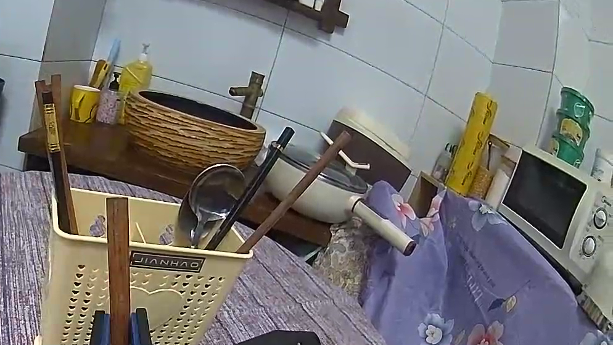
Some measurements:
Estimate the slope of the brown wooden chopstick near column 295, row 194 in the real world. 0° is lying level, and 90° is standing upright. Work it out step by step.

Ends: upper column 347, row 132; lower column 239, row 254
Axis, lower to upper (right, down, forward): x=0.67, y=-0.74, z=0.08
Up: x=0.39, y=-0.90, z=-0.17
Result: 66 degrees

